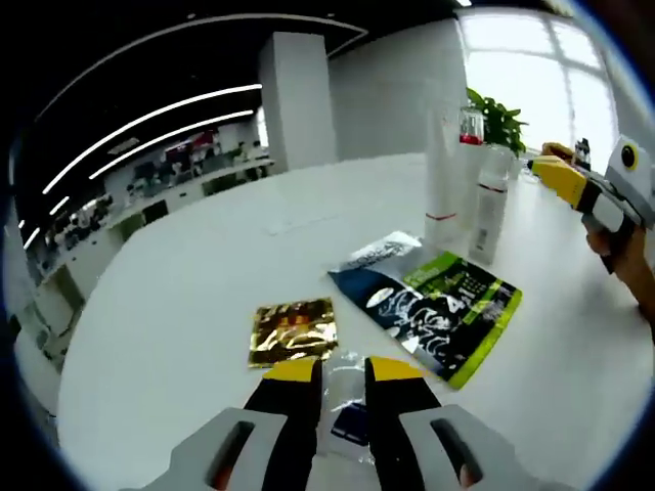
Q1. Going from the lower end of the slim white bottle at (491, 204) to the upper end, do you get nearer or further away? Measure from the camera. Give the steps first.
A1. Ends: upper (496, 145); lower (479, 261)
Axis, lower to upper (right, down, forward): [-0.07, -0.90, -0.42]
Result: Nearer

